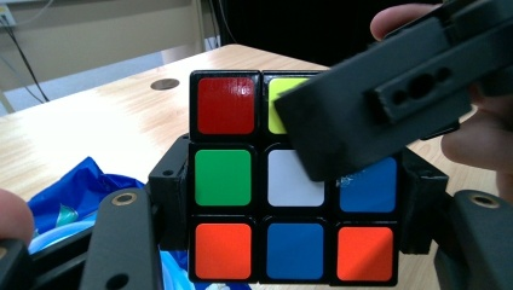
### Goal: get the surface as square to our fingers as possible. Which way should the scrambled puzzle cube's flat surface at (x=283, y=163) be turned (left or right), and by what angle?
Turn it right by 2 deg.

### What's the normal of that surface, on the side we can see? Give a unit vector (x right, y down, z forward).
[-0.04, 0.03, -1.00]

